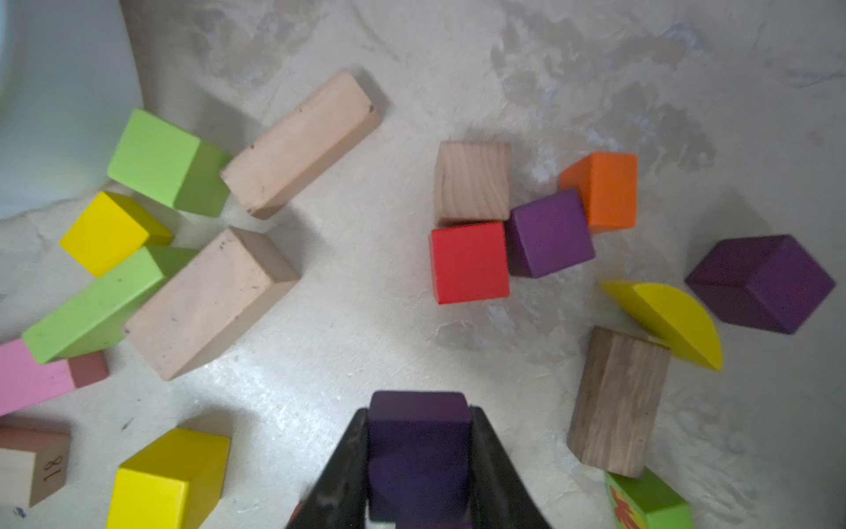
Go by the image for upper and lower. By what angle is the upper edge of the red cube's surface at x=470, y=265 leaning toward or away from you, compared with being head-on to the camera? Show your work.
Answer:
Normal (right, down, forward): x=0.00, y=0.04, z=-1.00
Result: toward me by 2 degrees
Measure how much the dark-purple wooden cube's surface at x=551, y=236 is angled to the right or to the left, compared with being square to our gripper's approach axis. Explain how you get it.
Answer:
Normal (right, down, forward): x=0.03, y=0.03, z=-1.00
Fingers: x=-0.01, y=-0.45, z=0.89
Result: to the right by 1 degree
